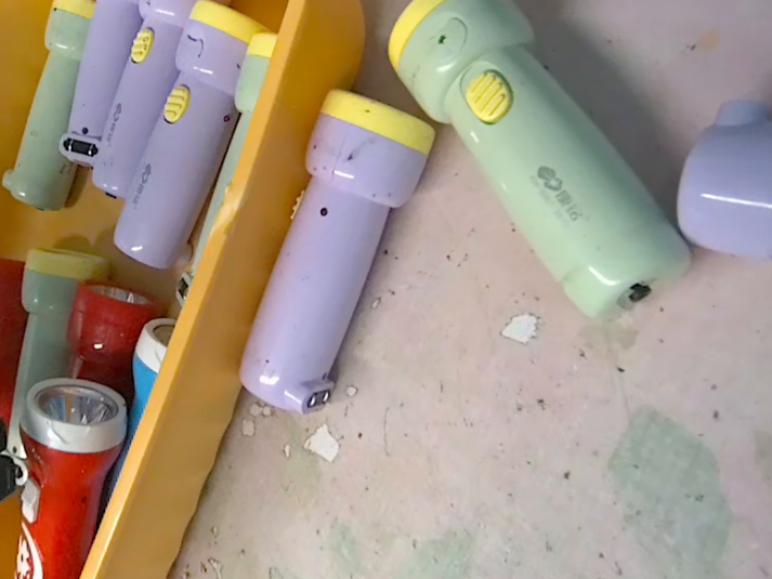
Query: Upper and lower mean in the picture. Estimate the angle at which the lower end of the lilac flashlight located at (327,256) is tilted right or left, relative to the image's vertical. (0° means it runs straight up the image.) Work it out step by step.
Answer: Ends: lower (270,404); upper (386,105)
Result: 21 degrees left
